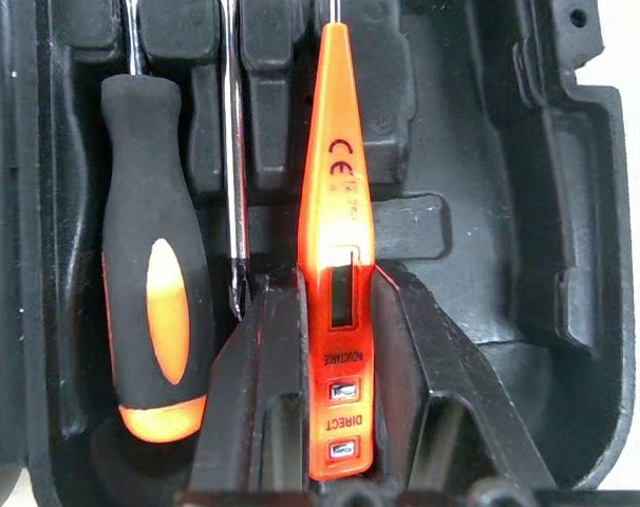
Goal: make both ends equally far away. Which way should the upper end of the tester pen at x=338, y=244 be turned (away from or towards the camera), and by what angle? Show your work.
Ends: upper x=331, y=0; lower x=345, y=482
Axis, lower to upper (right, down, forward): (-0.03, -1.00, 0.04)
Result: turn it towards the camera by 4°
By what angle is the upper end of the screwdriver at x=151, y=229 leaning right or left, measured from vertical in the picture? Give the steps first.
Ends: upper x=134, y=0; lower x=169, y=441
Result: left by 5°
